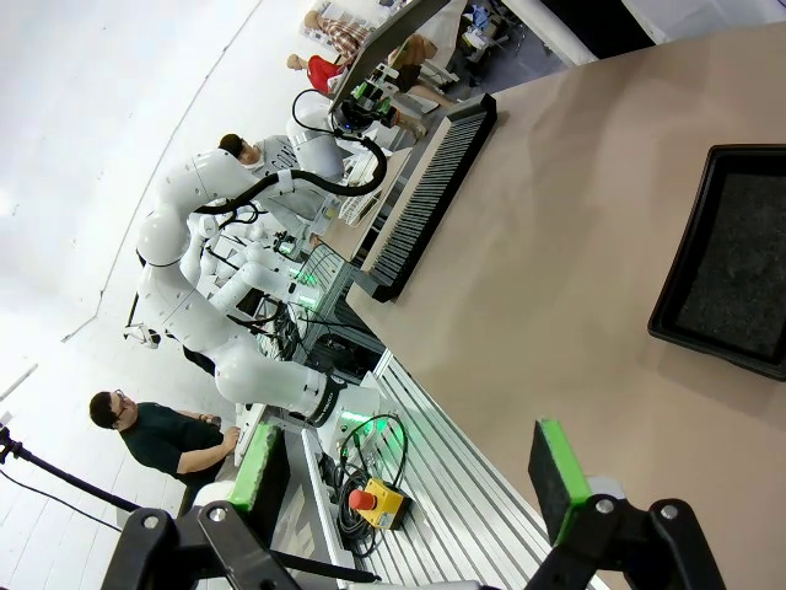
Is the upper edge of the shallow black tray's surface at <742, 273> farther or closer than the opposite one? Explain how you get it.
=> Normal (right, down, forward): [-0.82, -0.44, -0.36]
Result: Farther
